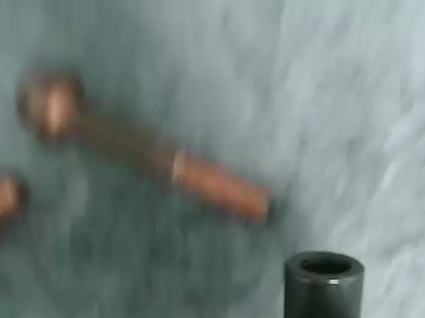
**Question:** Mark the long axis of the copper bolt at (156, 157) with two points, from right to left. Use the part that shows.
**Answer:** (269, 210) and (18, 92)

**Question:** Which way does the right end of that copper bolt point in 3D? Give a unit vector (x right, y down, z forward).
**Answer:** [0.89, 0.42, -0.18]

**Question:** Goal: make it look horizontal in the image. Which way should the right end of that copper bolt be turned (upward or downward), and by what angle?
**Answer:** turn it up by 25°

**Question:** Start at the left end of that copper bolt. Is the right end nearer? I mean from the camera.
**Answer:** yep

